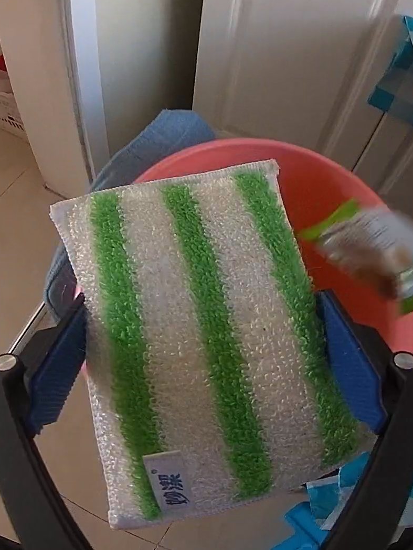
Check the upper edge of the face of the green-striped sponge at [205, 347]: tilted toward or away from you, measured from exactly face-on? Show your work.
Normal (right, down, forward): (0.08, -0.37, -0.92)
Result: away
